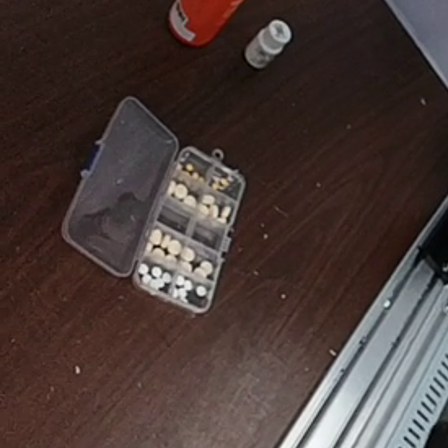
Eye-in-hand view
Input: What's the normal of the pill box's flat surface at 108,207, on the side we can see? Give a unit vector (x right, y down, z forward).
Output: (0.35, -0.27, -0.90)
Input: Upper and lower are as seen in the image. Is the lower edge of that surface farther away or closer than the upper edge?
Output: Closer.
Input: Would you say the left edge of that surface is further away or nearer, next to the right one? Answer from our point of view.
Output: Nearer.
